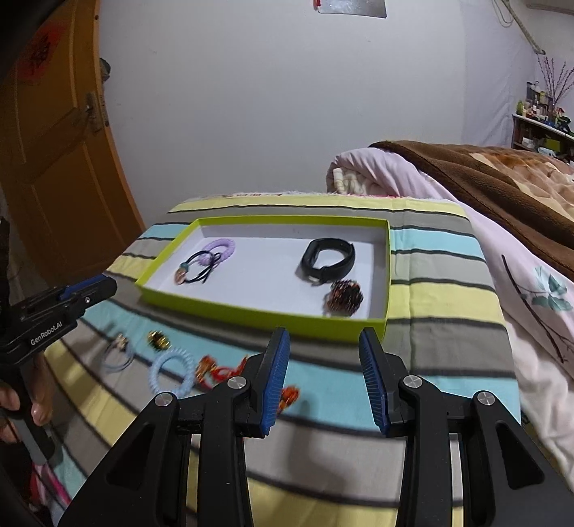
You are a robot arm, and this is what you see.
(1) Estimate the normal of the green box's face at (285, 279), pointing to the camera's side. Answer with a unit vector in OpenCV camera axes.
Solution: (-0.17, -0.77, -0.62)
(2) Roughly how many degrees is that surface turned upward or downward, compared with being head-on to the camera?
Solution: Up by 48 degrees
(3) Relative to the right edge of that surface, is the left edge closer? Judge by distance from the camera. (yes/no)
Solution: No
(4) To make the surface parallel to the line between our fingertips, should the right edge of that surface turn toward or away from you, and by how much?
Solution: Turn it away from me by 5 degrees
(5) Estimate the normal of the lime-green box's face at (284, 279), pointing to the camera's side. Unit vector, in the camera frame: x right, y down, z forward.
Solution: (-0.17, -0.77, -0.61)
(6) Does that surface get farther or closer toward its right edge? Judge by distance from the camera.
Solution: Closer
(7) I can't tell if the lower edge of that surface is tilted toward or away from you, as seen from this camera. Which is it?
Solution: Toward
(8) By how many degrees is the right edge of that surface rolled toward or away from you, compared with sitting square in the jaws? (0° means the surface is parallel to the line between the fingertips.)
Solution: Toward by 5 degrees
